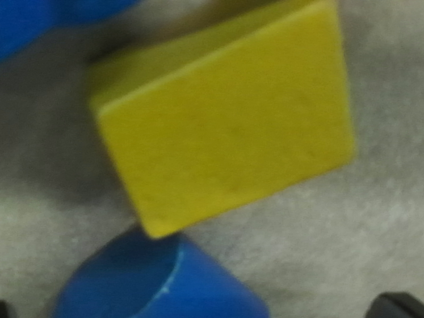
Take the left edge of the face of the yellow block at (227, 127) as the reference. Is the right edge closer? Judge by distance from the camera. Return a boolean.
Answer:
False
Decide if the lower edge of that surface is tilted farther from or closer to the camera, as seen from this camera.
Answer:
Farther
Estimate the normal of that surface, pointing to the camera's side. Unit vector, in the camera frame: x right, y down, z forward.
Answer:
[0.26, 0.53, -0.81]
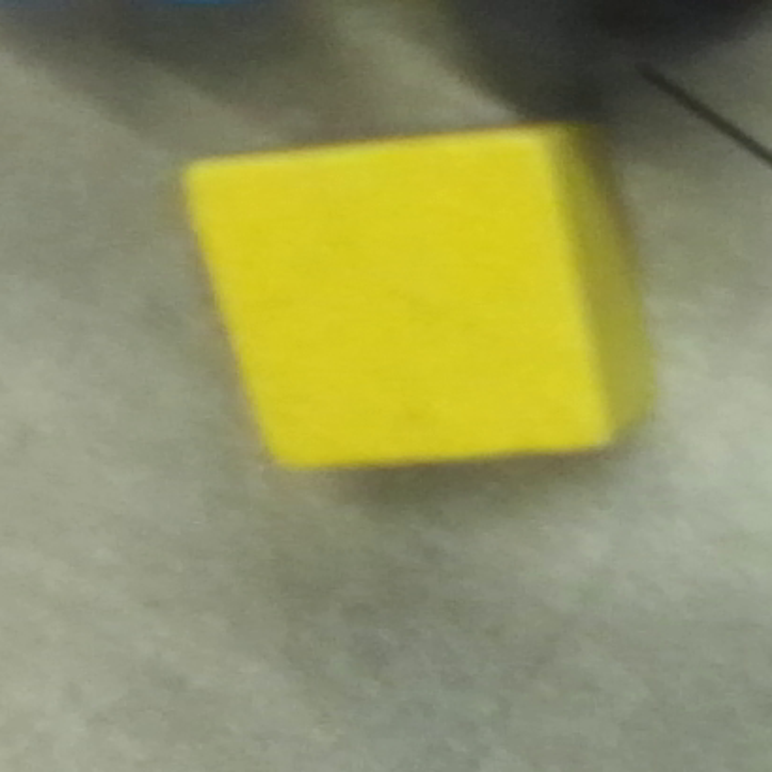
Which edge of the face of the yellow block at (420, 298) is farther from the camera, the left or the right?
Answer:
Left
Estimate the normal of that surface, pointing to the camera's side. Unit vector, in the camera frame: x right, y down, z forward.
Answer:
[-0.27, 0.37, -0.89]
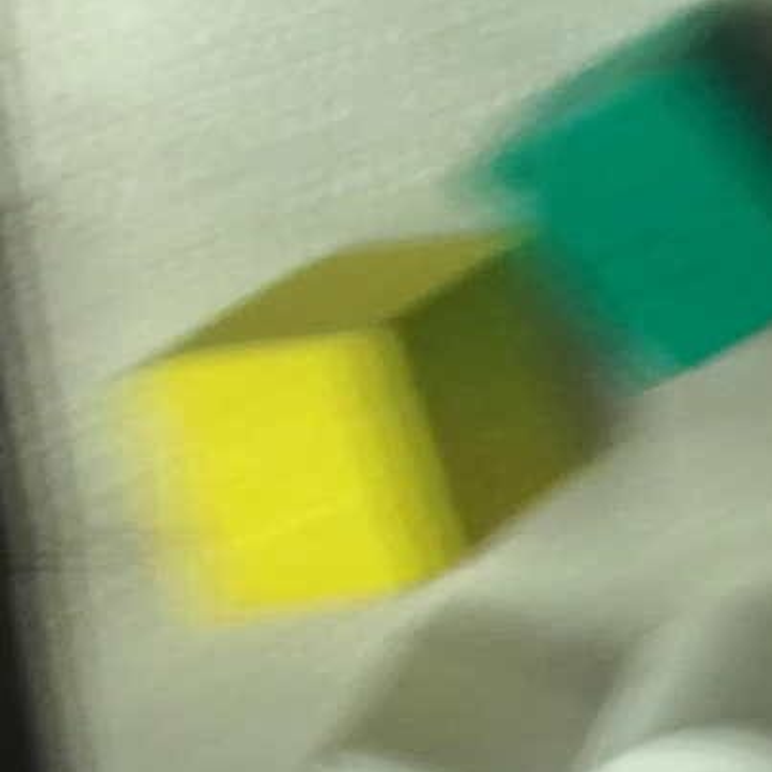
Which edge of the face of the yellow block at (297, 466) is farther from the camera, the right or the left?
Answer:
Left
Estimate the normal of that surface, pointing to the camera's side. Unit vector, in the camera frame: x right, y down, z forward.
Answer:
[-0.30, 0.43, -0.85]
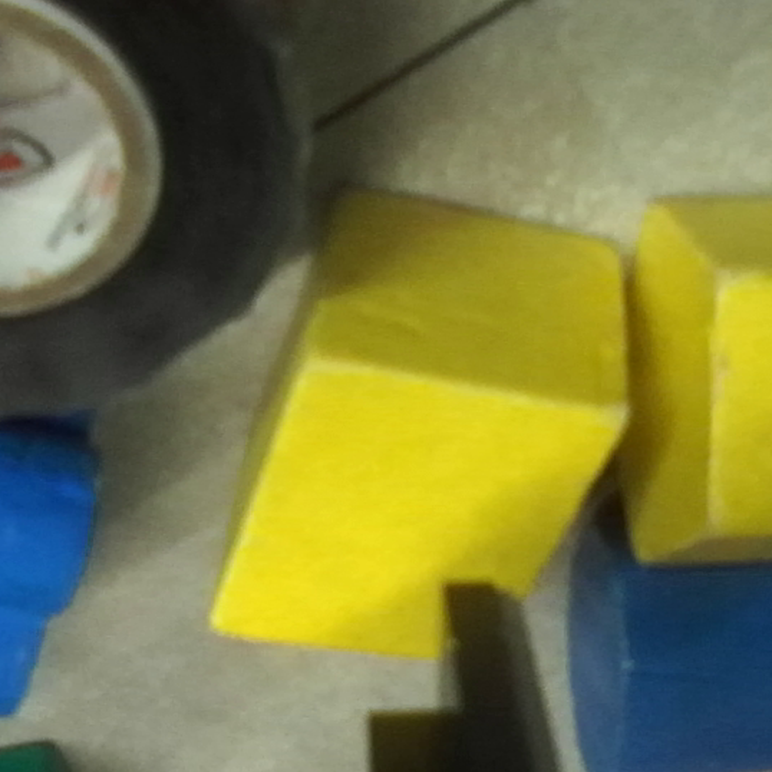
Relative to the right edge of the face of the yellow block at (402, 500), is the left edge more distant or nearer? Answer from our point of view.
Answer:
Nearer
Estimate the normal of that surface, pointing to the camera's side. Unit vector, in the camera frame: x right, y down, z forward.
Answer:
[0.11, 0.64, -0.76]
